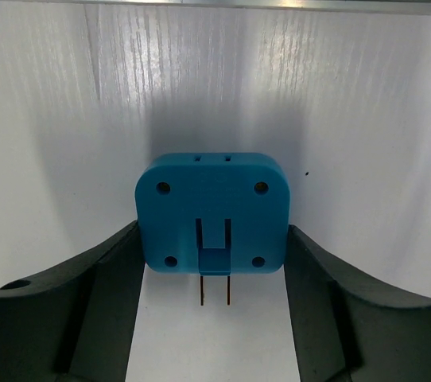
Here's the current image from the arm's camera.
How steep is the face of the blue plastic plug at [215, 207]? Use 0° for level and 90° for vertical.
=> 1°
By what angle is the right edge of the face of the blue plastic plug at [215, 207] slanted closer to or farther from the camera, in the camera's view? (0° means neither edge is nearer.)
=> 4° closer
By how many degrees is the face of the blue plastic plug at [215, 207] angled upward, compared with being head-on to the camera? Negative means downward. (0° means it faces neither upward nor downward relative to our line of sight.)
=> -25
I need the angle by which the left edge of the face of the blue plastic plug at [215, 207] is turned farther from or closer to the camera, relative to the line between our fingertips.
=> 1° farther
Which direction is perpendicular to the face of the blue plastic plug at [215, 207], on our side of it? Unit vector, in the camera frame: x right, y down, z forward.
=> x=-0.07, y=0.37, z=-0.93
